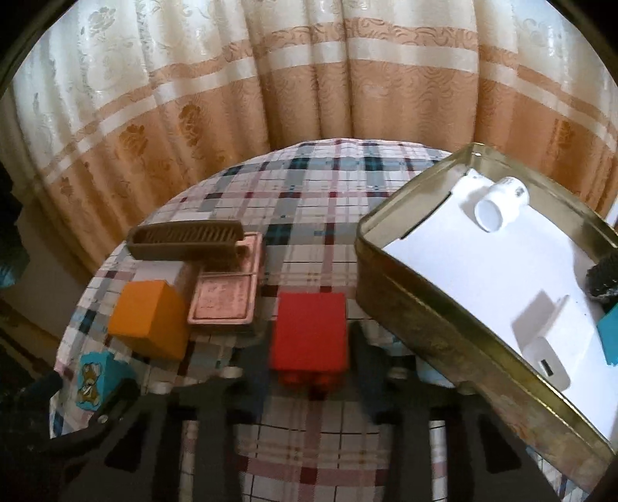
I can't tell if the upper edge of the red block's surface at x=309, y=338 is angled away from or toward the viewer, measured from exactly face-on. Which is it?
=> Away.
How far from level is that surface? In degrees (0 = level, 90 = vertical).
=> 3 degrees.
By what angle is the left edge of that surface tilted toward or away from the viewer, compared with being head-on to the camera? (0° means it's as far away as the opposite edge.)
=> 4 degrees away.
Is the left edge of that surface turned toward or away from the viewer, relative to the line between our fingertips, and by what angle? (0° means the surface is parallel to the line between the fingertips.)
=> 4 degrees away.
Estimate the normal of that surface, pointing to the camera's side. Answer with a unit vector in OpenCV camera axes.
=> [-0.07, -0.63, -0.78]
